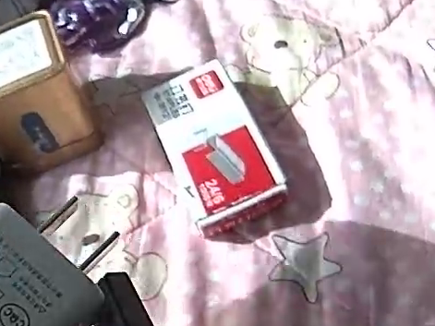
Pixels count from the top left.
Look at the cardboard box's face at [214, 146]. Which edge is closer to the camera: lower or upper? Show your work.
Normal (right, down, forward): (-0.18, -0.57, -0.80)
Result: the lower edge

